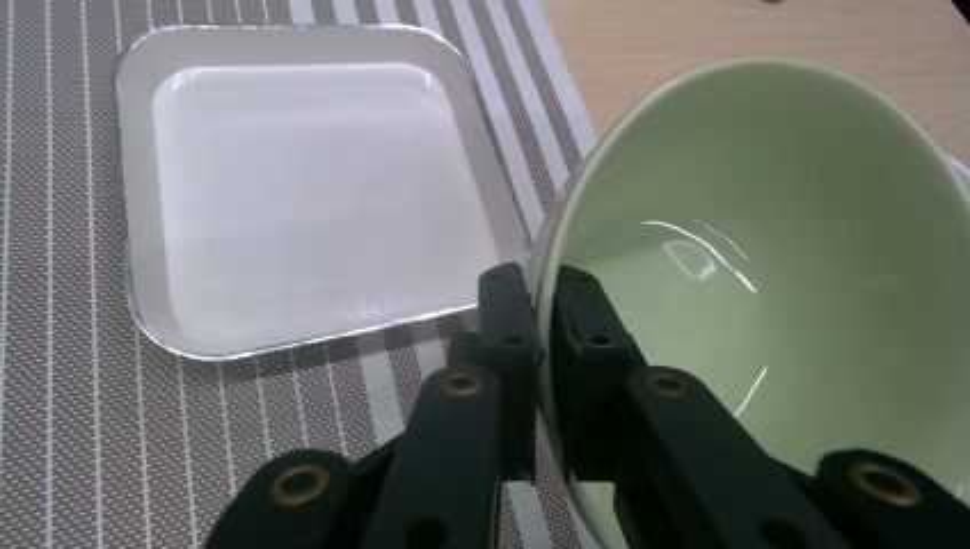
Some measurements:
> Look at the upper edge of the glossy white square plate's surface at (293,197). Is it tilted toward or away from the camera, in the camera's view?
away
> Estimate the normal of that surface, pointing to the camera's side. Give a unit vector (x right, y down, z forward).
[0.27, -0.37, -0.89]
